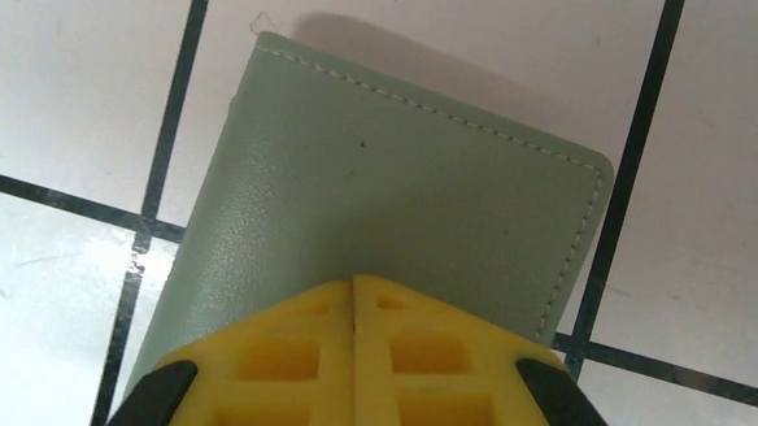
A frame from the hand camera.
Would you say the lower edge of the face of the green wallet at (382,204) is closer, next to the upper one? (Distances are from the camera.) no
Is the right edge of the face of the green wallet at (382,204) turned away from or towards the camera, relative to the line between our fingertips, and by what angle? 3 degrees towards
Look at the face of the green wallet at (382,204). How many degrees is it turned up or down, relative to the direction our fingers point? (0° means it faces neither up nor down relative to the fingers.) 25 degrees up
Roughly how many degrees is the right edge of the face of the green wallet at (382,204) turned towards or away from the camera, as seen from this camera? 1 degree away
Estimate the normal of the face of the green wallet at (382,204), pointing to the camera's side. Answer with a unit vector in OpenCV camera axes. [0.01, 0.21, -0.98]
